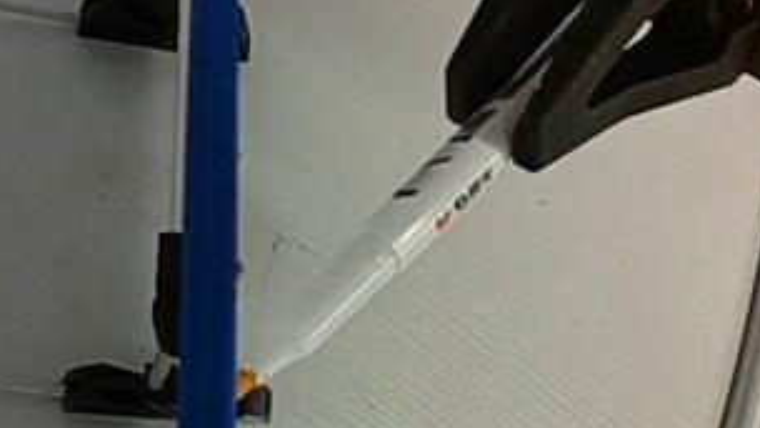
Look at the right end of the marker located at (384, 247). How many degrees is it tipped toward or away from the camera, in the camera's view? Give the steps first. Ends: right (529, 99); left (235, 391)
Axis, left to right (right, down, forward): x=0.67, y=-0.65, z=0.35
Result: 20 deg away
